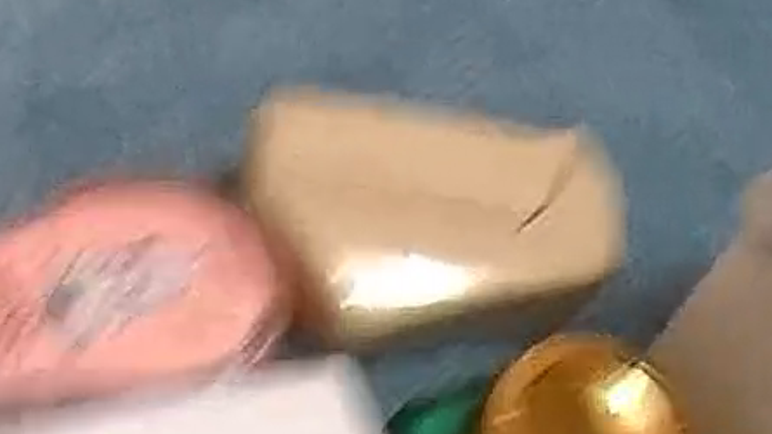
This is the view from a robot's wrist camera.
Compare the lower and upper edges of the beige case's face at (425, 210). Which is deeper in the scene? Upper
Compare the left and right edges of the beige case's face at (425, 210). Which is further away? Right
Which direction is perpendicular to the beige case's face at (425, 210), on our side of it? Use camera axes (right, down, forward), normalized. (0.22, -0.56, -0.80)
